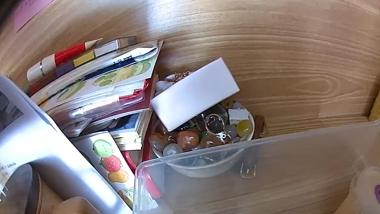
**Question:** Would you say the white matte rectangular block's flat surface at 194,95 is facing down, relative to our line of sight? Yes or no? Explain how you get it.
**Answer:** Normal (right, down, forward): (-0.06, 0.31, -0.95)
Result: Yes

